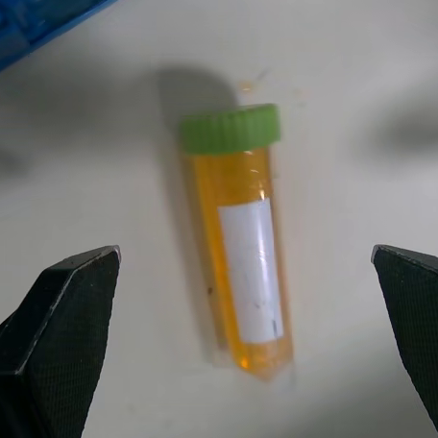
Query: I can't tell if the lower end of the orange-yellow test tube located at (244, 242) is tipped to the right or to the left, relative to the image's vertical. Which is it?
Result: right
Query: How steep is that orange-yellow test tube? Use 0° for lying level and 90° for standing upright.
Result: 1 degree
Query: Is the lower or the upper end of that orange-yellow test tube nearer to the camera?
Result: upper
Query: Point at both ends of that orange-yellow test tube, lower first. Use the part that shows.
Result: (264, 379) and (223, 110)
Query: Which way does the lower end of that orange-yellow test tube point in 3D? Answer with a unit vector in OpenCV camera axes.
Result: (0.16, 0.95, 0.27)
